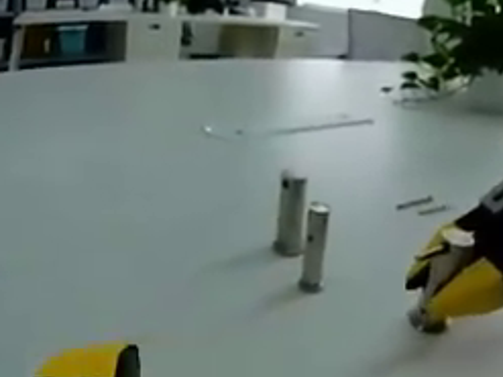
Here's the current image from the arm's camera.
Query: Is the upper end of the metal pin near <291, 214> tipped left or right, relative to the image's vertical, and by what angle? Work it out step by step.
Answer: Ends: upper <294, 172>; lower <288, 256>
Result: 5 degrees right
